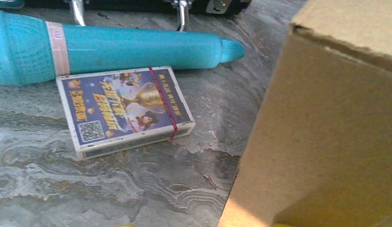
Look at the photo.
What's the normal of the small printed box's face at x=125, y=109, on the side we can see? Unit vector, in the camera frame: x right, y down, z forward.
x=0.32, y=-0.52, z=-0.79
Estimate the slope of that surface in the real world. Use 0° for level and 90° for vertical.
0°
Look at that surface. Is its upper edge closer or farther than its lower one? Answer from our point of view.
farther
